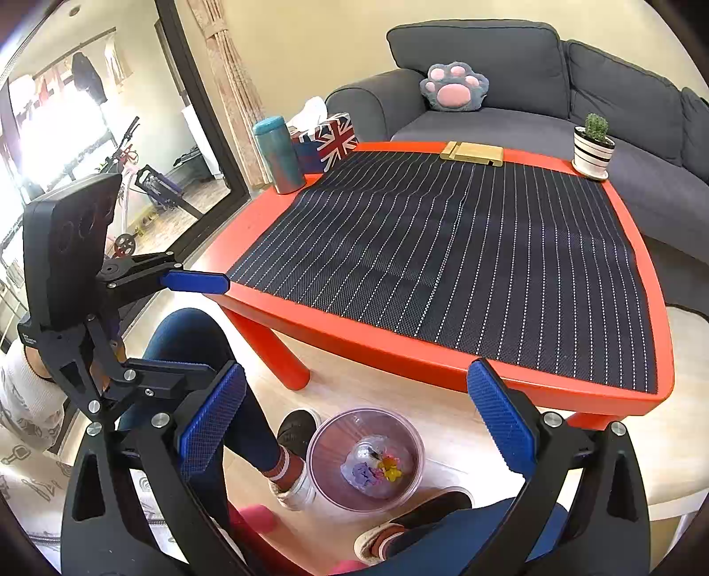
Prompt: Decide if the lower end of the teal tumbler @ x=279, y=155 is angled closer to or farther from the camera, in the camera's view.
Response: Farther from the camera

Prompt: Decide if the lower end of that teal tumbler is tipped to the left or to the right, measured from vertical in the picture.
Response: To the right

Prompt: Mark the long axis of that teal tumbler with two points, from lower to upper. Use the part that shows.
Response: x=294, y=191 and x=264, y=119

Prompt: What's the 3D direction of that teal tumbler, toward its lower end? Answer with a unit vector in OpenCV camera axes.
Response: (0.24, 0.65, 0.72)

